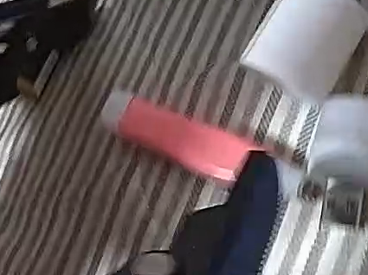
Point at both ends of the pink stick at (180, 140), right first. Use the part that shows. (259, 172) and (104, 105)
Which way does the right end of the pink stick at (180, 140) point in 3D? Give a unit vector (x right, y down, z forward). [0.71, 0.28, -0.65]
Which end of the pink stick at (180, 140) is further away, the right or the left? The left end
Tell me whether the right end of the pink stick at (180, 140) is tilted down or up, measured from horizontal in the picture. Down
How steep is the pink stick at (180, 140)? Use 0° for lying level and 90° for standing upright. 1 degree
